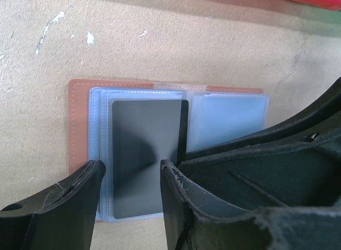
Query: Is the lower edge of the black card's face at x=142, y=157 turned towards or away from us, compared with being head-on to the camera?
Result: Away
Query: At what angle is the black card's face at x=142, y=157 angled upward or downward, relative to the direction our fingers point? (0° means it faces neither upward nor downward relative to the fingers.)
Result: Up by 35 degrees
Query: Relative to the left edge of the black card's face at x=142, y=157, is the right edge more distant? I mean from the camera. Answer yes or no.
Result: Yes
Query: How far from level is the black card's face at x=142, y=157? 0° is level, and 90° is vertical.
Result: 3 degrees
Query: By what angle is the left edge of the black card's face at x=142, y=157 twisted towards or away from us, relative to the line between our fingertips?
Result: Towards by 16 degrees
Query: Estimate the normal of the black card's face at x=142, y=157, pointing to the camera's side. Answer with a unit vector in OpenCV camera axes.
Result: [0.40, 0.19, -0.90]
